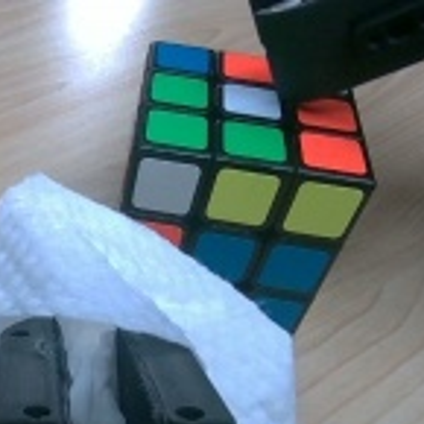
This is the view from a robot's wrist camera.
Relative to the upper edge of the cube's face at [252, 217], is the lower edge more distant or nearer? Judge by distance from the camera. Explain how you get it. Normal (right, down, forward): [0.05, 0.59, -0.80]
Result: More distant.
